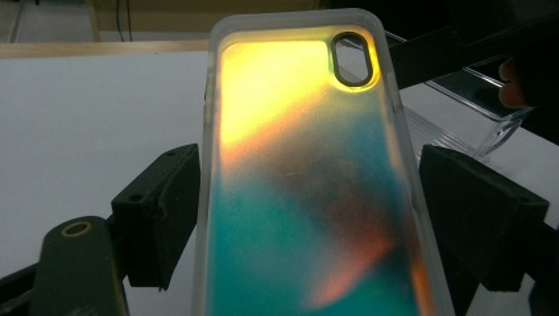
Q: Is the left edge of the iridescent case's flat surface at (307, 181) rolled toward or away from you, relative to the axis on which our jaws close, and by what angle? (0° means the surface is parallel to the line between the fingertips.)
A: Away by 2 degrees.
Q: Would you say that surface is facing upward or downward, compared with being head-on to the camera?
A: Up.
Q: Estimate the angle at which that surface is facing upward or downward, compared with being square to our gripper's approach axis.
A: Up by 40 degrees.
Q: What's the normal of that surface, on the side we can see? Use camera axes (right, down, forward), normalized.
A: x=-0.04, y=-0.37, z=-0.93
